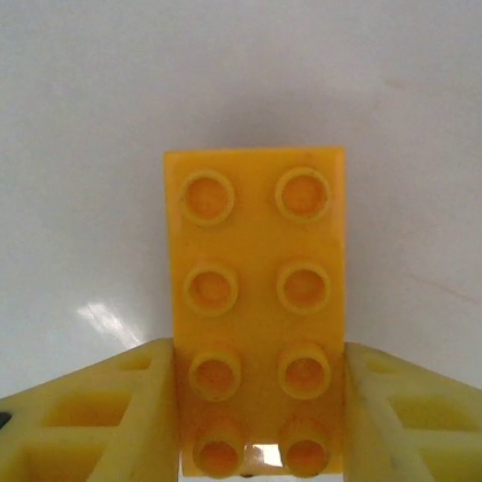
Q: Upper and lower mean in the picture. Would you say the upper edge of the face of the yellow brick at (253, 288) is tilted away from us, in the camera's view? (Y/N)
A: N
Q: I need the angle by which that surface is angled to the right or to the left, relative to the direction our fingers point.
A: 0°
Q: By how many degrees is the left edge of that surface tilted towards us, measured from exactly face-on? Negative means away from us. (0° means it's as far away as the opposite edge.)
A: -1
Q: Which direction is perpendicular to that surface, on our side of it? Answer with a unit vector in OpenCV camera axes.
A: [-0.04, 0.20, -0.98]
